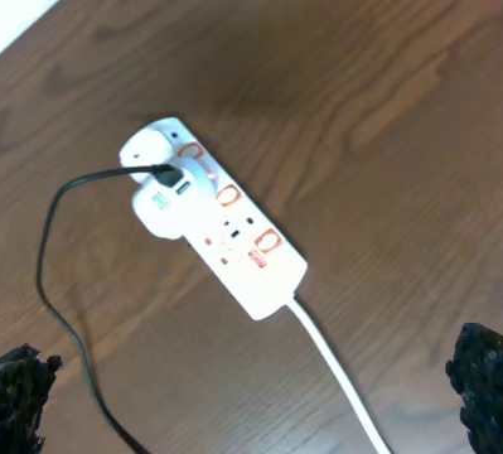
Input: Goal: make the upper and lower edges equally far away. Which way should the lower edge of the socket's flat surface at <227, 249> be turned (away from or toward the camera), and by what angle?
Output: Turn it 1° away from the camera
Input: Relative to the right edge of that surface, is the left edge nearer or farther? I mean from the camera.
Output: Farther
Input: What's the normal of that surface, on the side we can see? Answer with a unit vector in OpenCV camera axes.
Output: x=-0.18, y=-0.07, z=-0.98
